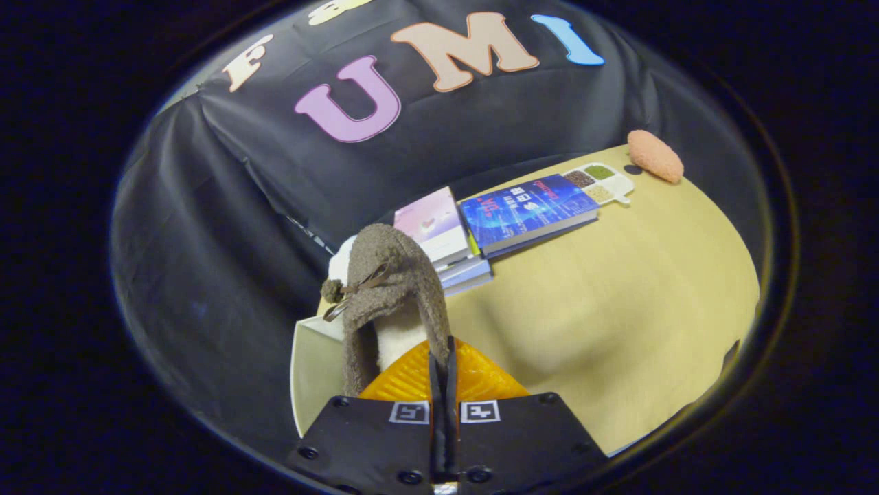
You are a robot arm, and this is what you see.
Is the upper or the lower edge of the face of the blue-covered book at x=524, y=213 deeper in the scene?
Upper.
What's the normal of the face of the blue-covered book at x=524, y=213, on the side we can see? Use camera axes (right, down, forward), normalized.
(-0.33, -0.66, -0.68)
